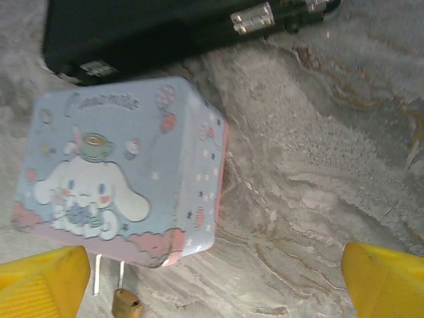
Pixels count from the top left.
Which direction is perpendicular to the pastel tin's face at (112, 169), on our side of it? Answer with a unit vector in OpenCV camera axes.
[-0.42, -0.16, -0.89]
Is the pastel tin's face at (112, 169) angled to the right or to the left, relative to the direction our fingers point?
To the left.
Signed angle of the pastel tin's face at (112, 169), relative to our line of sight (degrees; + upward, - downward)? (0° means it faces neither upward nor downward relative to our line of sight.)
11
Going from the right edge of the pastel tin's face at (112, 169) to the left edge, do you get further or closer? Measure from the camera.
Further.
